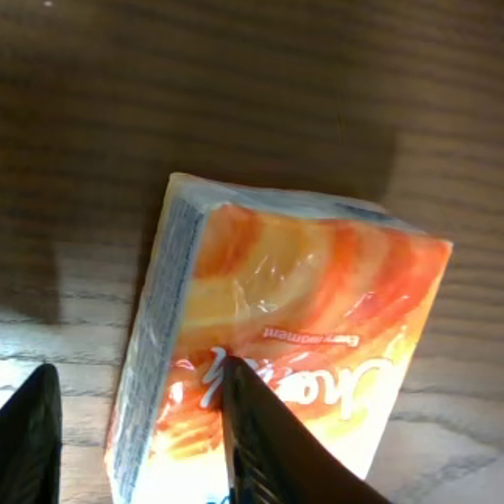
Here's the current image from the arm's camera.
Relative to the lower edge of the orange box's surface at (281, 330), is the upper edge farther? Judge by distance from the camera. Nope.
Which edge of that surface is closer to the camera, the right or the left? The left edge.
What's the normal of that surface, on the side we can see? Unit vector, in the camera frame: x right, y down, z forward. x=0.42, y=0.31, z=-0.85
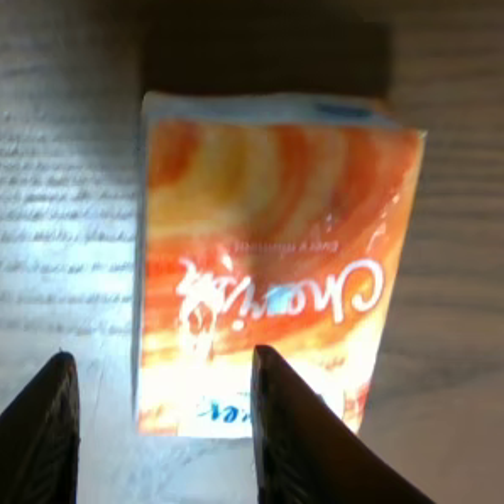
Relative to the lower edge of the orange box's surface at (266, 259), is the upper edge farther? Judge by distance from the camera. Nope.
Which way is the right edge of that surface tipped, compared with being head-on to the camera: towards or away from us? Away from us.
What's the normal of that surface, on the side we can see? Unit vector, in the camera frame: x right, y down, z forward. x=0.17, y=0.42, z=-0.89
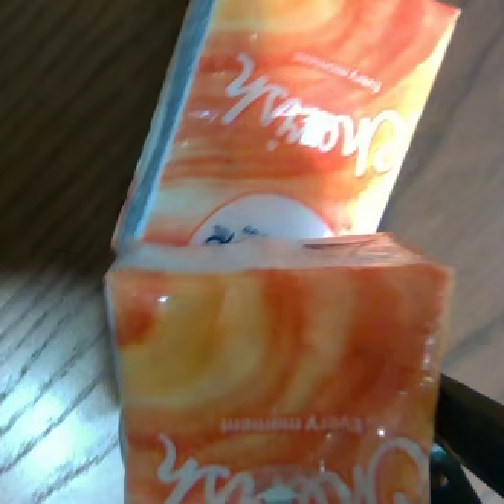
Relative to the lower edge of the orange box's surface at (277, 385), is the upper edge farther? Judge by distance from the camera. Nope.
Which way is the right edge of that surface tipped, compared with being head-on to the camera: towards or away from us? Away from us.
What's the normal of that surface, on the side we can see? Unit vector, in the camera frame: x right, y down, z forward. x=0.20, y=0.18, z=-0.96
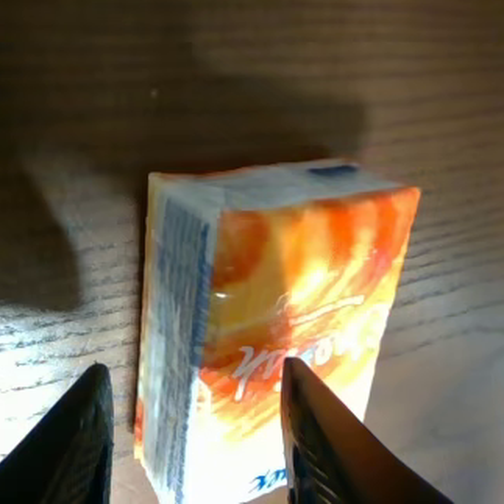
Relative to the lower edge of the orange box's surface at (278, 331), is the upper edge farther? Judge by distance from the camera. Nope.
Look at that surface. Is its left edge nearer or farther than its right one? Nearer.
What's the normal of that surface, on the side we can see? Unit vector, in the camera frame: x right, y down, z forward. x=0.54, y=0.39, z=-0.74
